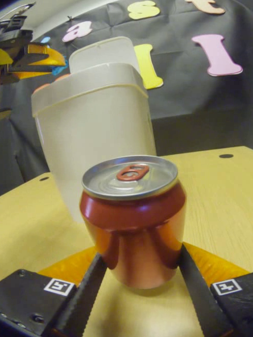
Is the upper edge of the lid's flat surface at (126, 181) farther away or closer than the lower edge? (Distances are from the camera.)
farther away
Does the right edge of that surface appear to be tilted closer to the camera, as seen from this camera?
yes
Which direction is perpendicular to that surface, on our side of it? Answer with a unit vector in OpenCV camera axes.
[-0.14, -0.88, -0.45]
